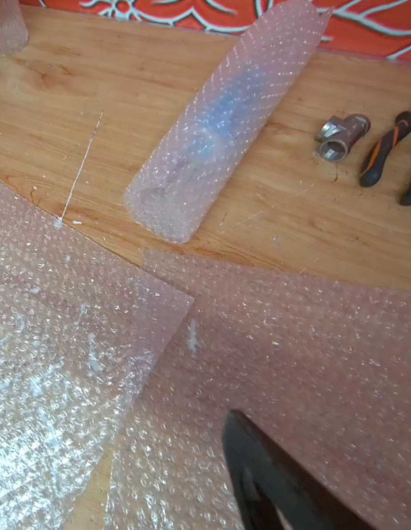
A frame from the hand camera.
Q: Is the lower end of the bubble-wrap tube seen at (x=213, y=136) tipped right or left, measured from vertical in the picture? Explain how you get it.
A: Ends: lower (x=149, y=230); upper (x=306, y=0)
Result: Left
